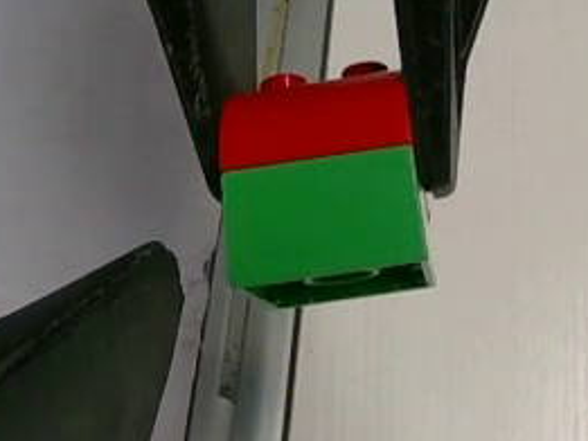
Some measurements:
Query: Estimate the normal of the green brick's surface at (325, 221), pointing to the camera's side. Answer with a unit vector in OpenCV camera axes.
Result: [-0.21, -0.20, -0.96]
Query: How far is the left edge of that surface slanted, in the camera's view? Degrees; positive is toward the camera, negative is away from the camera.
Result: -11
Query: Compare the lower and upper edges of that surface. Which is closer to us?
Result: lower
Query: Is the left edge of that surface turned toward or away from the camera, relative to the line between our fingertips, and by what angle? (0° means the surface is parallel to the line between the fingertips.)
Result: 3 degrees away
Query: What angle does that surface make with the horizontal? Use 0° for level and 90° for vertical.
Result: 11 degrees
